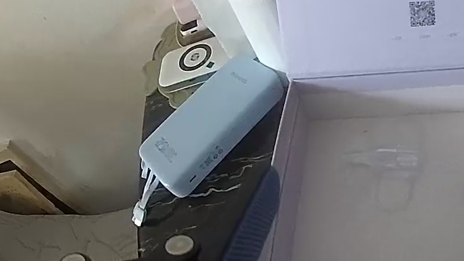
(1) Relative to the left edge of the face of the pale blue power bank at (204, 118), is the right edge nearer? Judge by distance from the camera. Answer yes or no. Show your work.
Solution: Normal (right, down, forward): (-0.37, -0.54, -0.76)
Result: Yes
